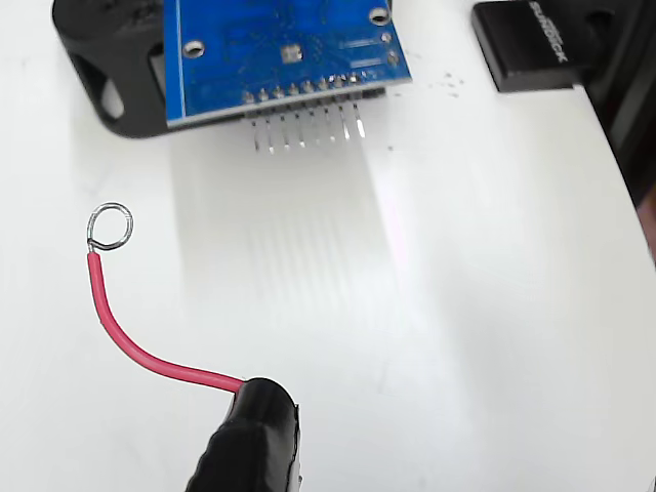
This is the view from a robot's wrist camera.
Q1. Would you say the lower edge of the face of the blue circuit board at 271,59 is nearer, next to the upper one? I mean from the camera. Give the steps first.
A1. Normal (right, down, forward): (-0.03, -0.41, -0.91)
Result: Yep

